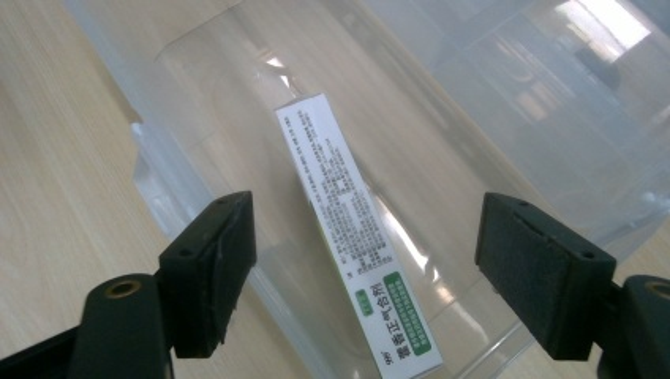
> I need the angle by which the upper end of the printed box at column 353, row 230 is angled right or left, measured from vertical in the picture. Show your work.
Ends: upper column 297, row 99; lower column 415, row 377
Result: 23 degrees left
